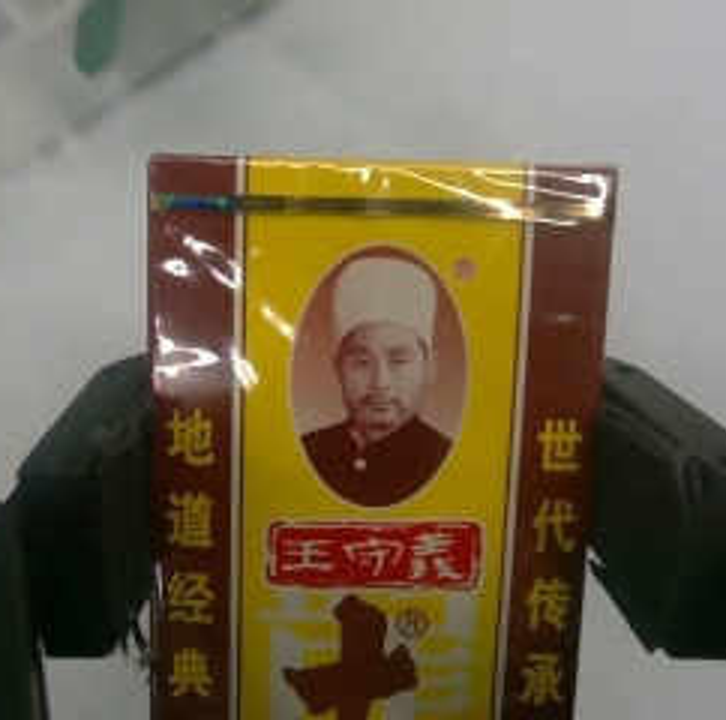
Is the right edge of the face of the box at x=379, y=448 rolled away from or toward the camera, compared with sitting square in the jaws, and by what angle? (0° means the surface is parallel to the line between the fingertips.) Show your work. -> Normal (right, down, forward): x=0.09, y=0.07, z=-0.99
Line between the fingertips: x=1.00, y=0.01, z=0.10
Result: 0 degrees
